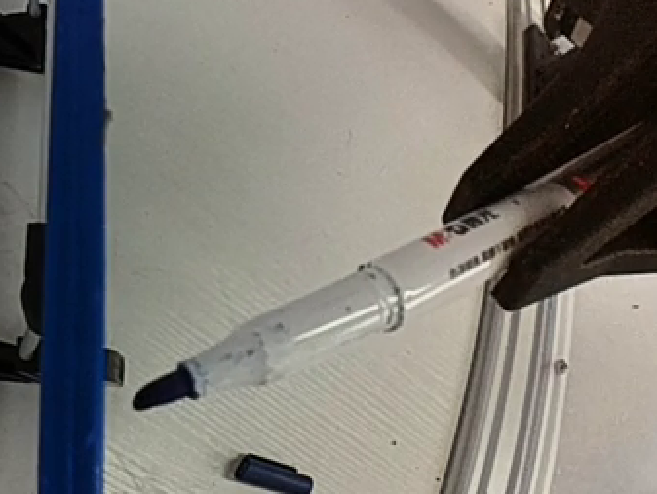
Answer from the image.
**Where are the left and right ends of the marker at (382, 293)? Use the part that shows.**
(136, 408) and (617, 154)

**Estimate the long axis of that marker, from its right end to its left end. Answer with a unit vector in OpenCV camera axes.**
x=-0.78, y=0.34, z=-0.53

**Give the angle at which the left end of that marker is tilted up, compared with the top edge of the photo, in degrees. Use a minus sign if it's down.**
-28

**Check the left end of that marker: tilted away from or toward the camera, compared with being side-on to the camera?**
Toward the camera

